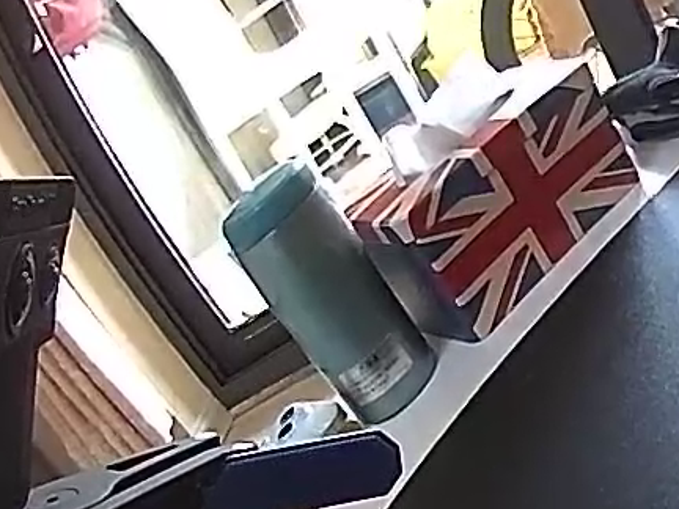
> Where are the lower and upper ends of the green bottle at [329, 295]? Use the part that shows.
[410, 403] and [254, 184]
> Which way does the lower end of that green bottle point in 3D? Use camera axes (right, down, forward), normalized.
x=0.59, y=0.77, z=0.24
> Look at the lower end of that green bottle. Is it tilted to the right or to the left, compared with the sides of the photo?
Right
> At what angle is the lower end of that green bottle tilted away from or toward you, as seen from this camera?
16 deg away
